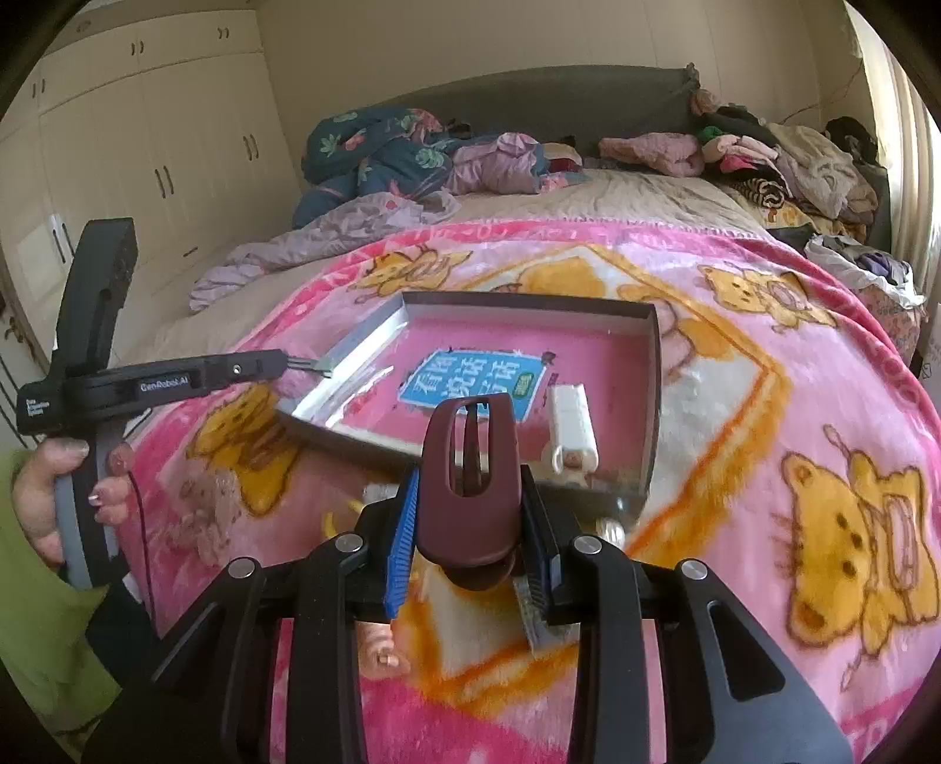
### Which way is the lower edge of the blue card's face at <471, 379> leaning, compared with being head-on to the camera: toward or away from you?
toward

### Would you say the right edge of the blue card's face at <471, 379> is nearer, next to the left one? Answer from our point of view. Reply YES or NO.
YES

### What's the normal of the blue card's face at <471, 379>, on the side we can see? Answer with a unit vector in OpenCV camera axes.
x=-0.19, y=-0.75, z=-0.63

